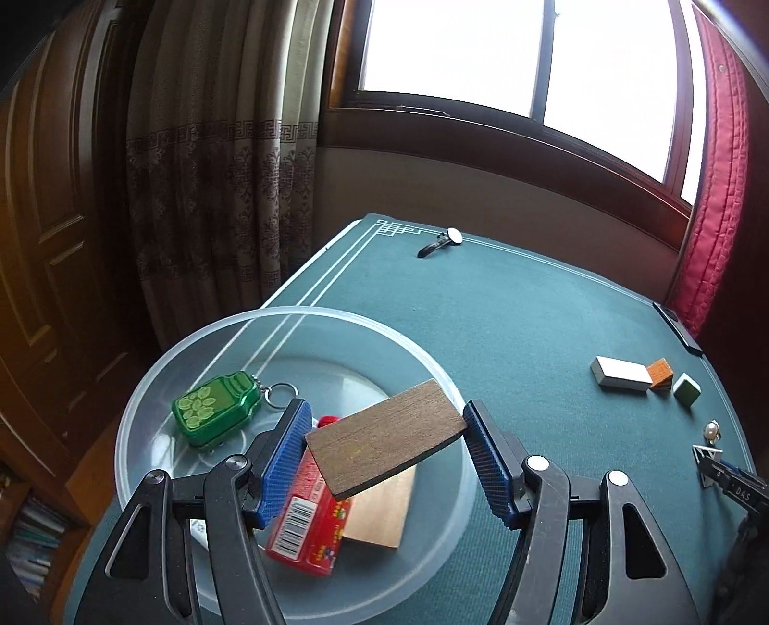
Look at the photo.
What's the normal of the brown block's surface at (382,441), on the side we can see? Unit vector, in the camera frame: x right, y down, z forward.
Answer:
(0.10, -0.76, -0.64)
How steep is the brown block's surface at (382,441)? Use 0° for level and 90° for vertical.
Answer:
4 degrees
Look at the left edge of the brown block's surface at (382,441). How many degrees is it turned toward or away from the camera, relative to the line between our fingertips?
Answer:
toward the camera by 5 degrees
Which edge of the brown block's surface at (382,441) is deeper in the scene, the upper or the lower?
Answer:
the upper edge
